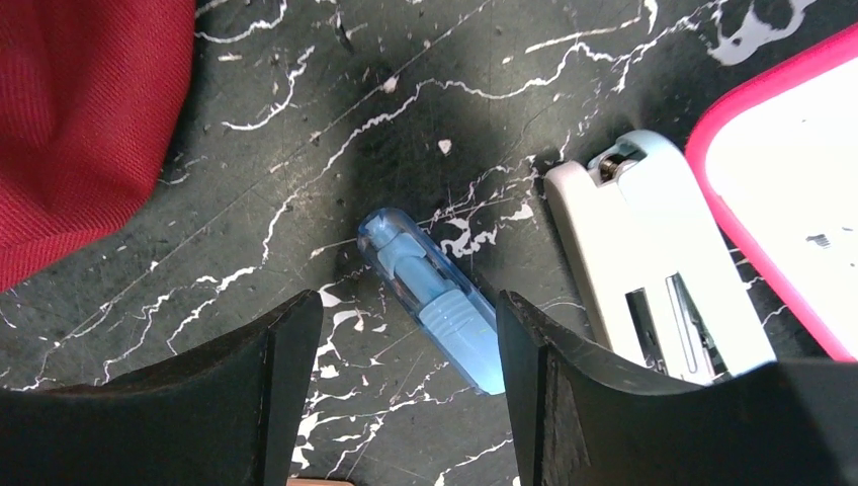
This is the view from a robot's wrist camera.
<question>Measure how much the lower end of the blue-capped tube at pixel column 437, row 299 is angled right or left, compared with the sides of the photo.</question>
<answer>37° right.</answer>
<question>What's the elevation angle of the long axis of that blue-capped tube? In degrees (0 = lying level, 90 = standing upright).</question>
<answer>7°.</answer>
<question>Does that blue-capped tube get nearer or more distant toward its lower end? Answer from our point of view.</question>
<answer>More distant.</answer>
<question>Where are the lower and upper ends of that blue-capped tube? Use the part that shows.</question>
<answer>column 506, row 389 and column 372, row 213</answer>
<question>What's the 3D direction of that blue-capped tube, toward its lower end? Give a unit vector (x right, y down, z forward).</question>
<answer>(0.59, 0.79, 0.15)</answer>
